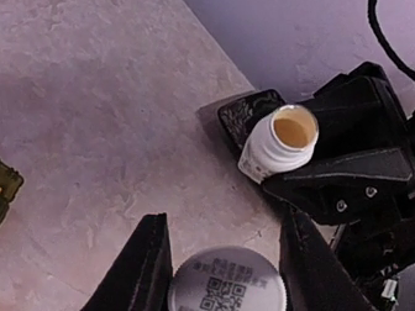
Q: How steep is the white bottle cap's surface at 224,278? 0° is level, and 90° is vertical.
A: 42 degrees.
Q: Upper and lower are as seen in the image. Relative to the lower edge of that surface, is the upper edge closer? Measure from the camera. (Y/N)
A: N
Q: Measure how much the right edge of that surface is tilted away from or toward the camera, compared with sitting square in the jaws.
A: 0 degrees.
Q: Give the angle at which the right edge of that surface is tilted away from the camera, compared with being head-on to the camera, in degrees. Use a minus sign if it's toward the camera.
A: 0
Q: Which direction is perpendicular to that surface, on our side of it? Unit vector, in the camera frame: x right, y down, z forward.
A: (-0.04, -0.47, -0.88)
